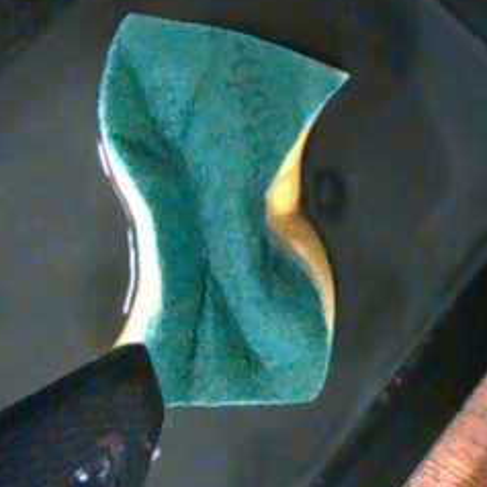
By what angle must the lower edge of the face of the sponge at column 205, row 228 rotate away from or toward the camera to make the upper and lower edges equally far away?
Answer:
turn it toward the camera by 9 degrees
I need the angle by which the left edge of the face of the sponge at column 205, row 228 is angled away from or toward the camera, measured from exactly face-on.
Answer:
away by 4 degrees
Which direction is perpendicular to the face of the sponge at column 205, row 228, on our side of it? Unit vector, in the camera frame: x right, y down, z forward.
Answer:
x=-0.02, y=0.18, z=-0.98
